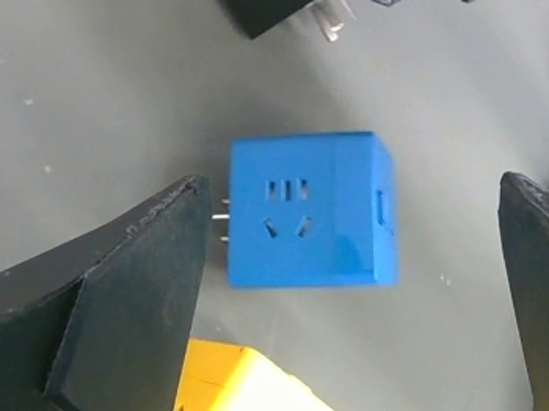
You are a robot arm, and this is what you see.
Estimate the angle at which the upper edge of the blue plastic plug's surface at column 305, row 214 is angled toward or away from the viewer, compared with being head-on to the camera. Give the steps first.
Normal (right, down, forward): [-0.32, -0.12, -0.94]
Result: Away by 6°.
